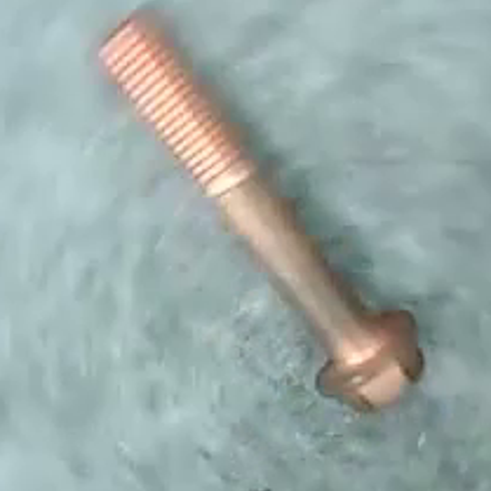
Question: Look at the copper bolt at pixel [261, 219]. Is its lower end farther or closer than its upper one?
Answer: Farther

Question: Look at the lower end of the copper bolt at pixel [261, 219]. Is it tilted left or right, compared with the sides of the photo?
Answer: Right

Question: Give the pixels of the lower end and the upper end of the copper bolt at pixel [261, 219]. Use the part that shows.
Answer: [399, 397] and [114, 28]

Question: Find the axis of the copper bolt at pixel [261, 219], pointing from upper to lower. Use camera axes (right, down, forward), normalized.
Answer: (0.60, 0.77, 0.21)

